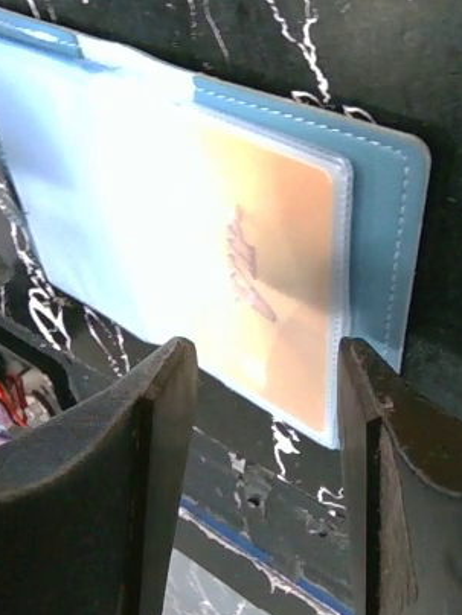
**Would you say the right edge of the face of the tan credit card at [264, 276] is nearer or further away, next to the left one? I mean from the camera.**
Nearer

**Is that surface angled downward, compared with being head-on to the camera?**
Yep

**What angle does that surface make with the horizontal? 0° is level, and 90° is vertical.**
2 deg

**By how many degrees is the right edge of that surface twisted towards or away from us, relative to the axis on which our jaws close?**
37 deg towards us

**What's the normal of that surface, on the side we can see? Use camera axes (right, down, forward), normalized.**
x=-0.66, y=0.51, z=-0.55

